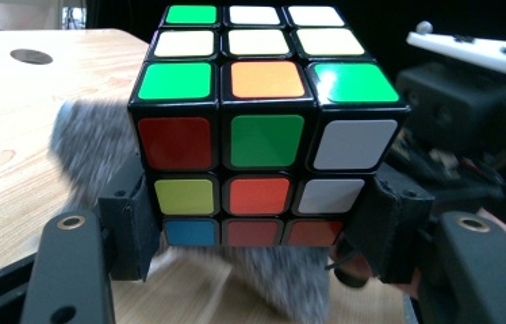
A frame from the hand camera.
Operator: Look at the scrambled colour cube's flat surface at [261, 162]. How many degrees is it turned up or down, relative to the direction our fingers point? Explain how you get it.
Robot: Normal (right, down, forward): [0.07, 0.68, -0.73]
Fingers: [-0.11, -0.30, 0.95]
Result: Down by 26°.
